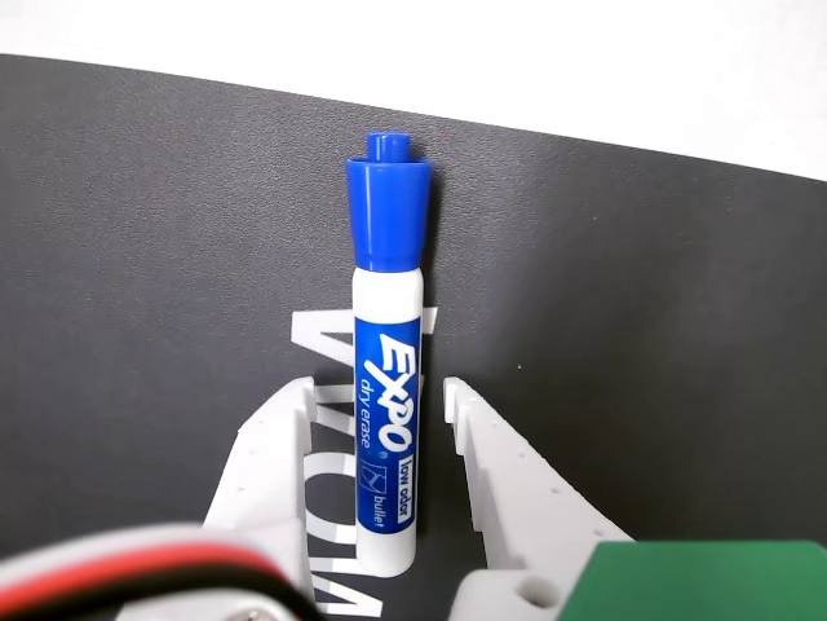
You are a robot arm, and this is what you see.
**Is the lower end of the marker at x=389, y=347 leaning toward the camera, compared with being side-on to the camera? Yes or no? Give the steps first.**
Ends: lower x=386, y=576; upper x=392, y=133
Axis, upper to lower (right, down, forward): (-0.03, 0.94, 0.34)
Result: no

